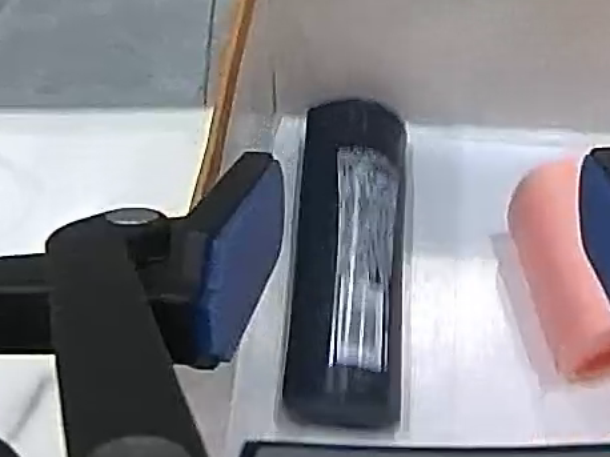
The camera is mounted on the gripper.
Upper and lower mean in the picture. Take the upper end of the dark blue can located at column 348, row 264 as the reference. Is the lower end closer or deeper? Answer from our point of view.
closer
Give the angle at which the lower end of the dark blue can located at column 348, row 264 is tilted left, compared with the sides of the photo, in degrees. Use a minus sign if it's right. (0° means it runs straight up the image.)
4
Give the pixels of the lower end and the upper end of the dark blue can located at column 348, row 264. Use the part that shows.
column 336, row 428 and column 361, row 99
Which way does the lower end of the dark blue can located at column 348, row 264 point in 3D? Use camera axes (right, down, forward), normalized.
x=-0.10, y=0.83, z=-0.54
